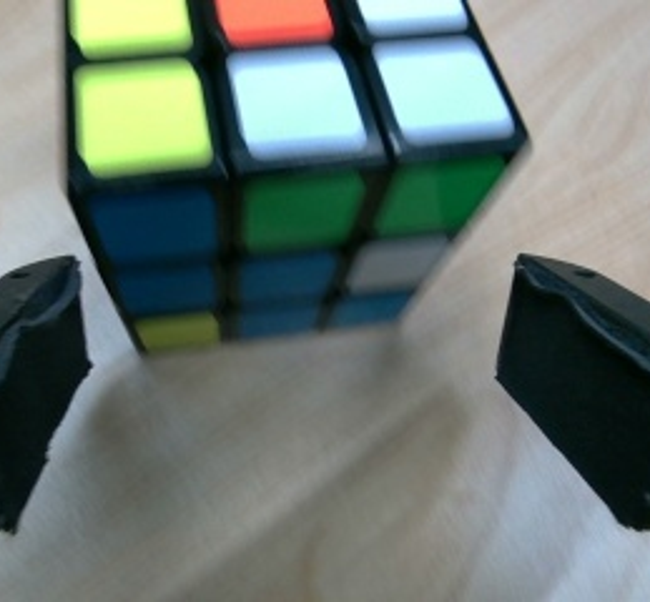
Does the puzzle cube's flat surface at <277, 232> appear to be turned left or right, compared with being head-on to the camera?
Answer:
right
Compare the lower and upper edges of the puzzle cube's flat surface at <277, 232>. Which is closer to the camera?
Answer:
upper
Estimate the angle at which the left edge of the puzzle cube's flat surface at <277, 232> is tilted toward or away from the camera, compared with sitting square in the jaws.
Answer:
toward by 8 deg
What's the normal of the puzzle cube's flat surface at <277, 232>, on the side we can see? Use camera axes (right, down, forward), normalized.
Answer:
x=0.20, y=0.89, z=-0.41
